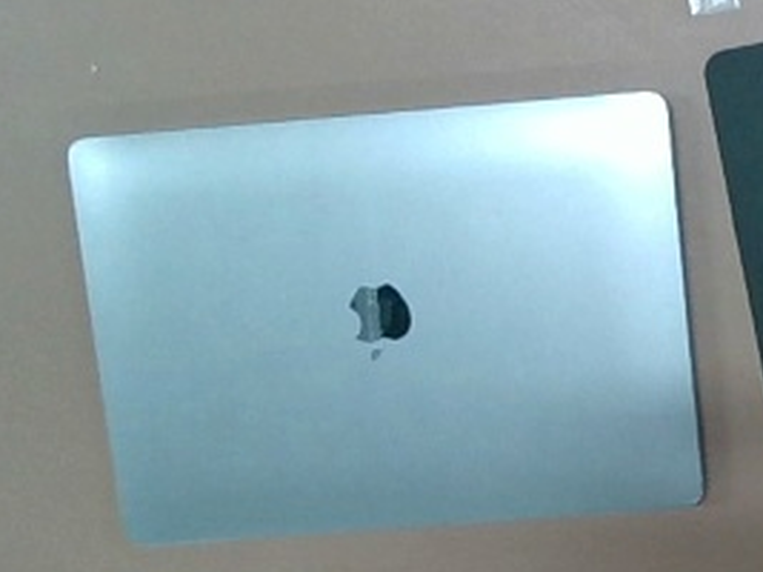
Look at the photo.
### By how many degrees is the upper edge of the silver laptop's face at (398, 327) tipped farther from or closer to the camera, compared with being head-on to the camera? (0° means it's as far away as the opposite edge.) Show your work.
Normal (right, down, forward): x=-0.37, y=0.12, z=-0.92
Result: Closer by 9°

